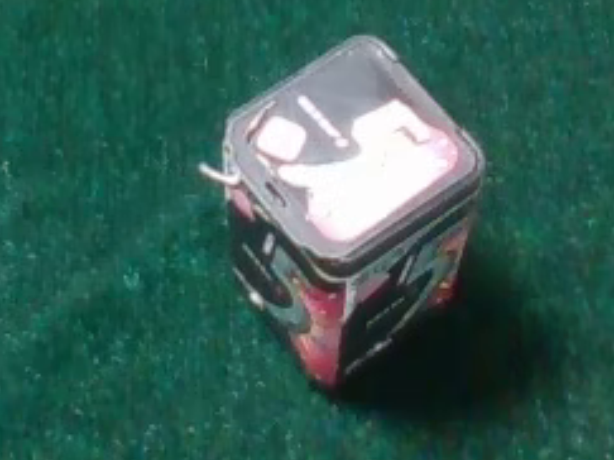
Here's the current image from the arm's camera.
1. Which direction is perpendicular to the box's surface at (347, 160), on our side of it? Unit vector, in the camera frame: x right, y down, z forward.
[0.02, -0.41, -0.91]
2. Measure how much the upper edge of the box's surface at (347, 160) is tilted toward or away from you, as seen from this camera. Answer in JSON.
{"direction": "away", "degrees": 27}
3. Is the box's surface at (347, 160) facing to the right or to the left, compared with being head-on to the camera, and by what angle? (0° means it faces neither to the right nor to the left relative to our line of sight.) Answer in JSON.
{"direction": "right", "degrees": 3}
